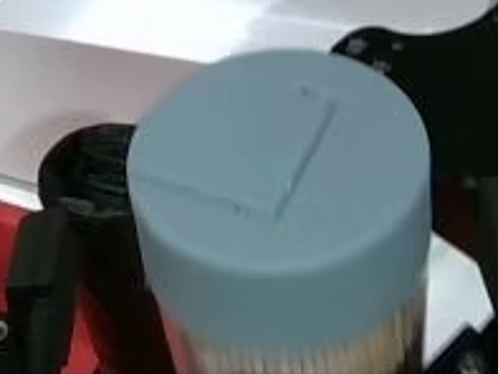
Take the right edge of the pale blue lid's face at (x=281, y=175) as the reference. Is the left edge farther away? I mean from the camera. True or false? true
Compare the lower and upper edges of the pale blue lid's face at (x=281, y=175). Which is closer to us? the lower edge
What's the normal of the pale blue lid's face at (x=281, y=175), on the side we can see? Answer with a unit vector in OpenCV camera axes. (-0.18, -0.61, -0.77)
